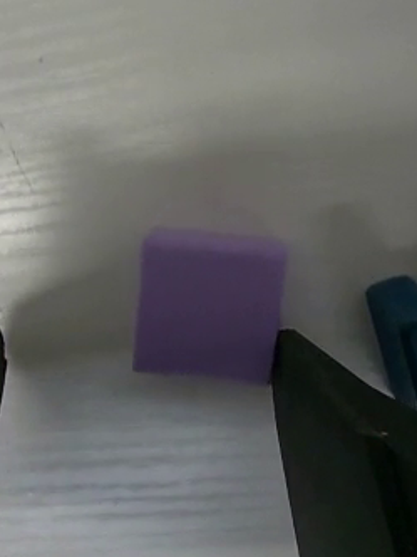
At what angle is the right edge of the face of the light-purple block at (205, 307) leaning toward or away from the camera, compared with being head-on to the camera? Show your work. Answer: Normal (right, down, forward): x=-0.08, y=0.23, z=-0.97
Result: toward by 5 degrees
